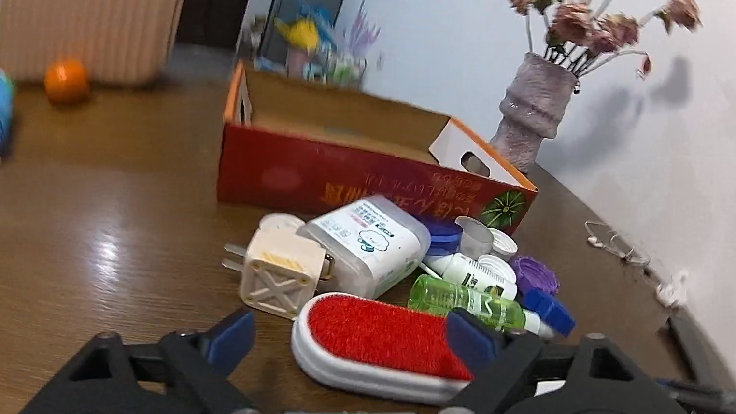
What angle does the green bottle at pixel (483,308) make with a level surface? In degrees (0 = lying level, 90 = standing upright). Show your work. Ends: left (412,285); right (555,329)
Axis, right to left (right, down, forward): x=-0.93, y=-0.34, z=-0.15
Up: x=0.33, y=-0.82, z=-0.47
Result: 3°
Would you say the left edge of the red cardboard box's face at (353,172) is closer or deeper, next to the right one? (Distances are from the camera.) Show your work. Normal (right, down, forward): x=0.24, y=0.59, z=-0.77
Result: closer
